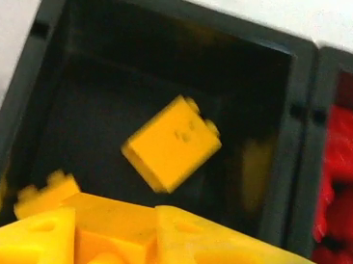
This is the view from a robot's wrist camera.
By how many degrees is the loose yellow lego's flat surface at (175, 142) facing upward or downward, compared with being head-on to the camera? 7° up
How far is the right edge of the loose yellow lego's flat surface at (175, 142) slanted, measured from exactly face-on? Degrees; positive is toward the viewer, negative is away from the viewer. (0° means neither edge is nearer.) -14
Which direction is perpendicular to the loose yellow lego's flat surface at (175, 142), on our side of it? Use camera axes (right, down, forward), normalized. x=0.24, y=-0.15, z=-0.96
